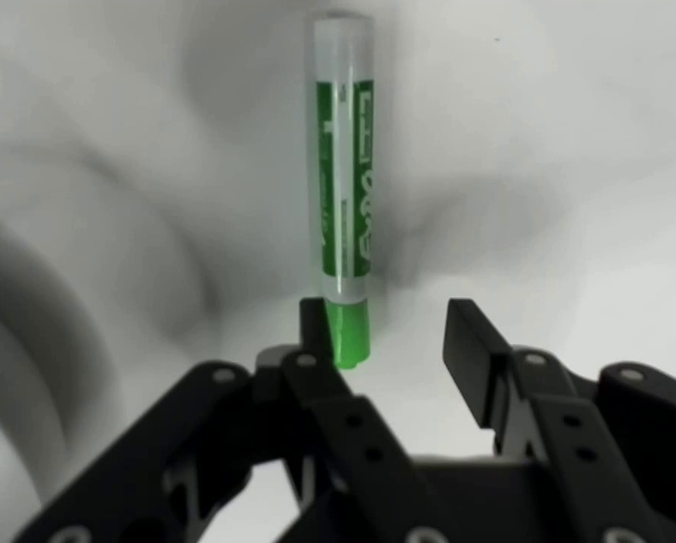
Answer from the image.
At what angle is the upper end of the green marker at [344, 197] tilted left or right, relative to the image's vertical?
left by 1°

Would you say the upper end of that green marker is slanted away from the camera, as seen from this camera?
no

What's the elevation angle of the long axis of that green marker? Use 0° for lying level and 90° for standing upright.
1°

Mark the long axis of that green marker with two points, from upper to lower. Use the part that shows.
[340, 10] and [347, 368]

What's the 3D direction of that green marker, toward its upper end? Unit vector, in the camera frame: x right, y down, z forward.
[-0.02, -0.93, -0.36]

